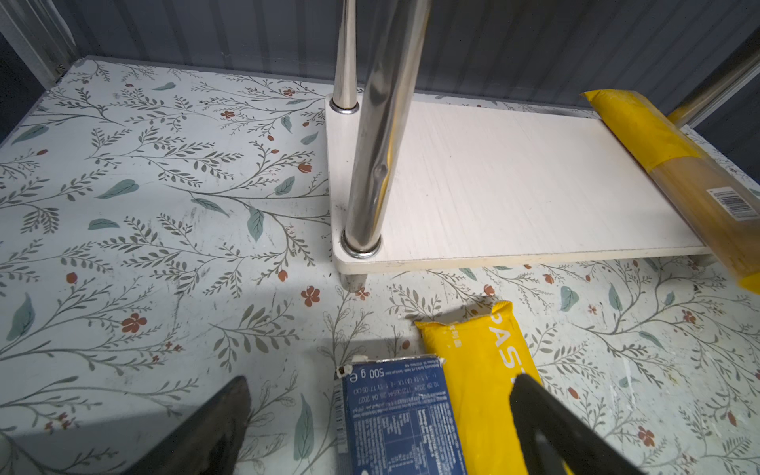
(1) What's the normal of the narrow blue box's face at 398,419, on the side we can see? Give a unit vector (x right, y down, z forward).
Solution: (0.16, -0.55, -0.82)
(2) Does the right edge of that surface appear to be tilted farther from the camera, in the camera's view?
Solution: Yep
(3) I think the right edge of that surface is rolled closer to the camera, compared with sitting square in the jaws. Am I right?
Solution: Nope
